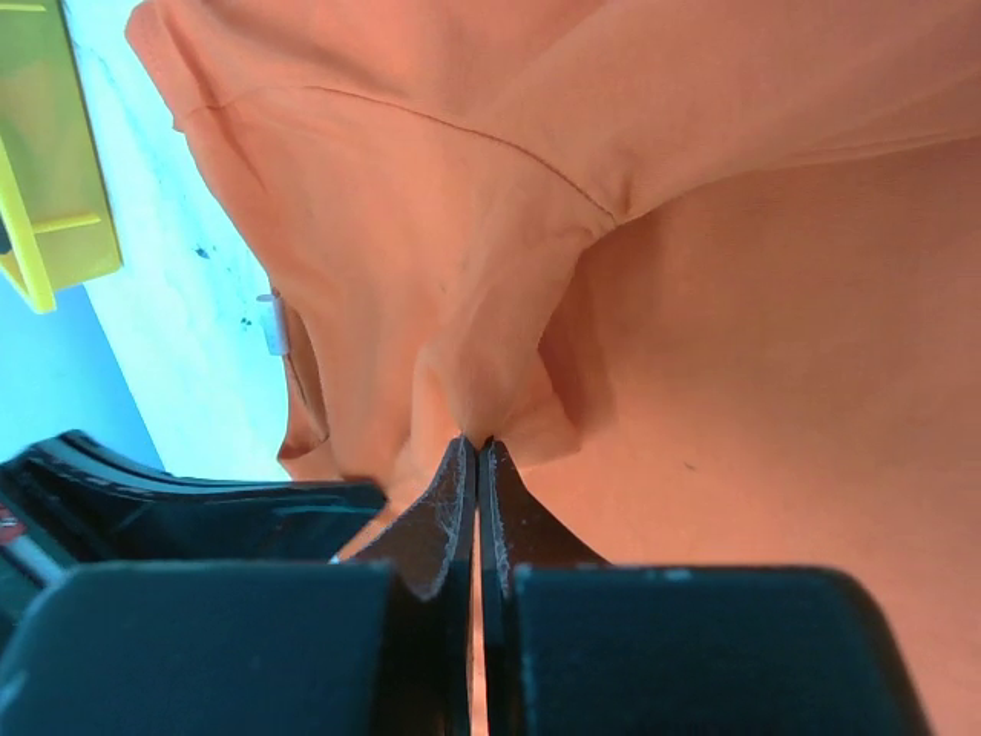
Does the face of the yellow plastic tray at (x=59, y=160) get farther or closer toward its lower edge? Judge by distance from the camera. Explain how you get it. Normal (right, down, forward): [0.85, 0.38, -0.35]
Result: Farther
